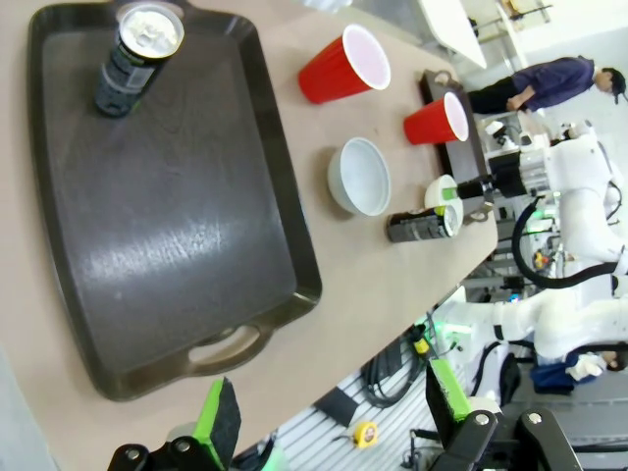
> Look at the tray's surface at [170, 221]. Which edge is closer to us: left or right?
left
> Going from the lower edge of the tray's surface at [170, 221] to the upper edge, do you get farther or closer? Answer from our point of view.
farther
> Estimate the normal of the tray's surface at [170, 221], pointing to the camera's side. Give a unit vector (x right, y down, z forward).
(0.70, -0.11, -0.71)
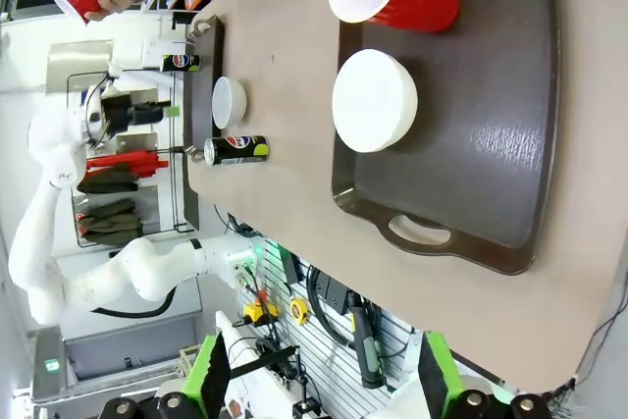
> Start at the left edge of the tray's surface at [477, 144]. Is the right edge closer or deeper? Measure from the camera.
closer
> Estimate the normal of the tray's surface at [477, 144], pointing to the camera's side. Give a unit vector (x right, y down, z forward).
(-0.81, 0.12, -0.57)
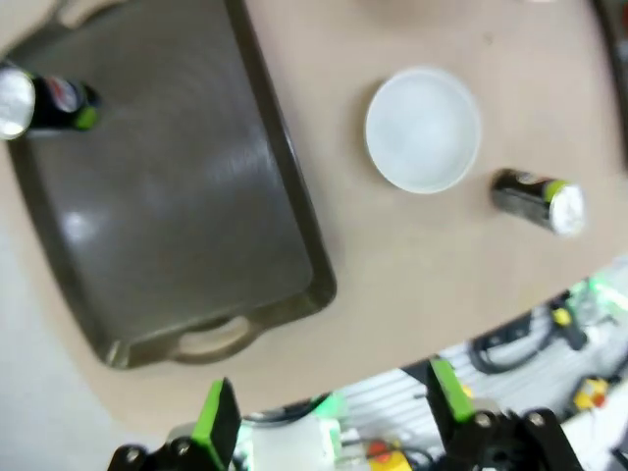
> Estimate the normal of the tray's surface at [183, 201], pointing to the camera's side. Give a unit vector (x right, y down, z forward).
(0.13, 0.26, -0.96)
